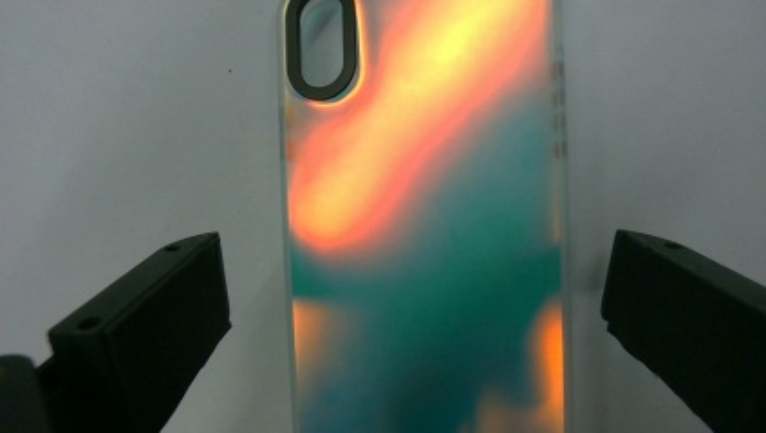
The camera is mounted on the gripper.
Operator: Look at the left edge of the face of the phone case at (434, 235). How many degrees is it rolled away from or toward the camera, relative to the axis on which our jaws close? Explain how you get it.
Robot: Normal (right, down, forward): [-0.14, 0.02, -0.99]
Line between the fingertips: [1.00, 0.00, 0.00]
Result: 8° away
